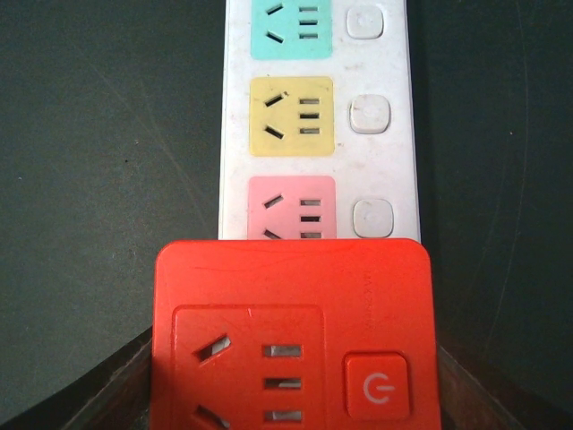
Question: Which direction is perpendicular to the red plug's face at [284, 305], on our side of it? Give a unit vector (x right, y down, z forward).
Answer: x=-0.04, y=-0.17, z=-0.98

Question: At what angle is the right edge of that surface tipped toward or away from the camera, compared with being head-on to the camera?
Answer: 2° toward the camera.

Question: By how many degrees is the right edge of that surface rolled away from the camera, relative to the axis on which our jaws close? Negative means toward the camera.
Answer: -1

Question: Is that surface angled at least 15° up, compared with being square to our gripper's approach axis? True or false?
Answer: True.

